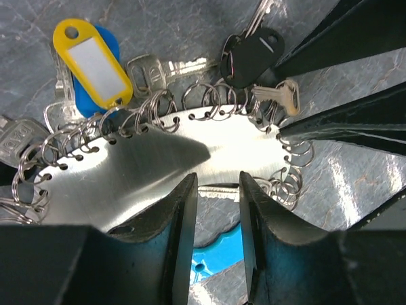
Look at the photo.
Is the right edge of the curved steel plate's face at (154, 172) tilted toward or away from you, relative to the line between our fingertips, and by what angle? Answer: 19 degrees away from me.
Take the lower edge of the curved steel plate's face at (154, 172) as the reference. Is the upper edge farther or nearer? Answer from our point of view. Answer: Nearer.
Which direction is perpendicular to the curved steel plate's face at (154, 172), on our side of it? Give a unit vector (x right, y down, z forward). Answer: (0.27, 0.31, -0.91)
